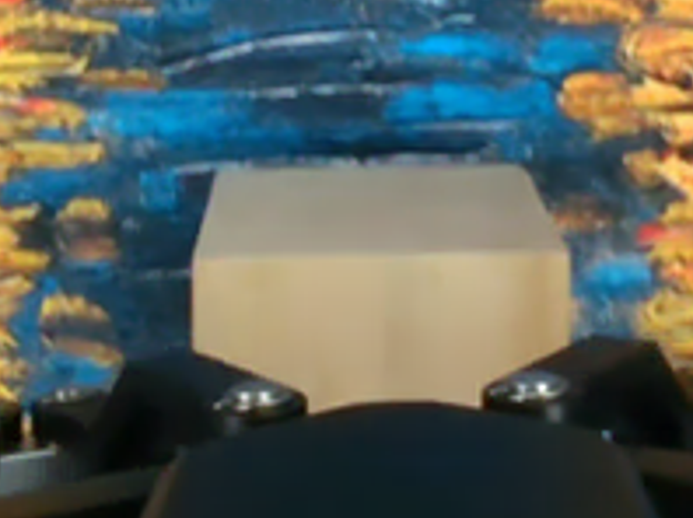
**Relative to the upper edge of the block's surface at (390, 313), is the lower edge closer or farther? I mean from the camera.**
farther

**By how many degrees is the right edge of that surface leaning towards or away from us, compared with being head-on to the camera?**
away by 1°

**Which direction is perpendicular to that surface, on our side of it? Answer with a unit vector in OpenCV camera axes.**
(-0.01, 0.25, -0.97)

